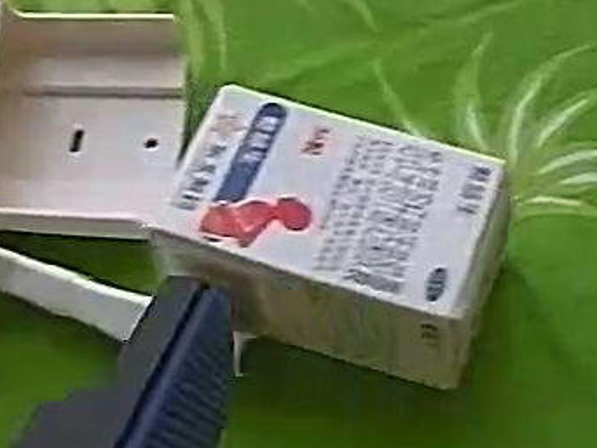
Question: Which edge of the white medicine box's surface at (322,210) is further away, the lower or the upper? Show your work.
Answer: Normal (right, down, forward): [-0.10, -0.50, -0.86]
Result: the upper edge

